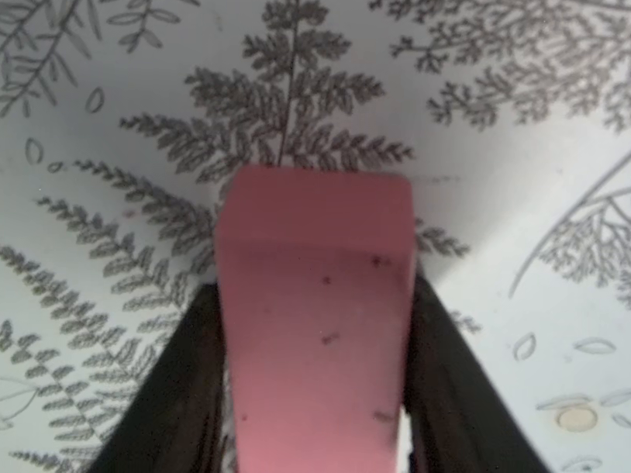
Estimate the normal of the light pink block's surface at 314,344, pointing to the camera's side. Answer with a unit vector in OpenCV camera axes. [-0.11, 0.70, -0.71]
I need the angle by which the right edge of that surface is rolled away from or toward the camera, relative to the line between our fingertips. 6° toward the camera
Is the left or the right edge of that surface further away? the left edge
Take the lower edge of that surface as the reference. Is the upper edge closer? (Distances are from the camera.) yes
